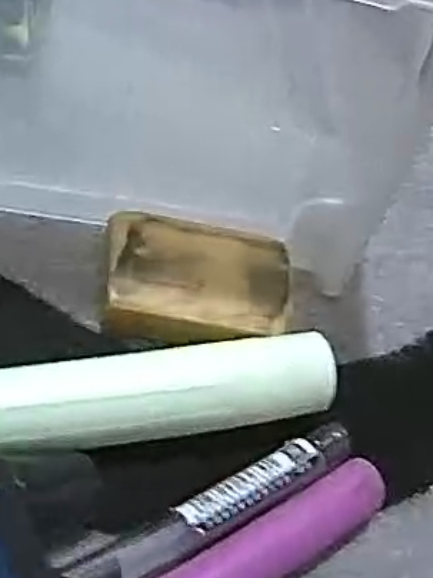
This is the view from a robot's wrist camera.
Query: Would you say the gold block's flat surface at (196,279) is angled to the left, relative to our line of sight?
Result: no
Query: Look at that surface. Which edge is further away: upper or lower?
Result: the upper edge
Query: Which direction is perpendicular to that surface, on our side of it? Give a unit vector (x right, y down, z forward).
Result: (0.29, -0.51, -0.81)
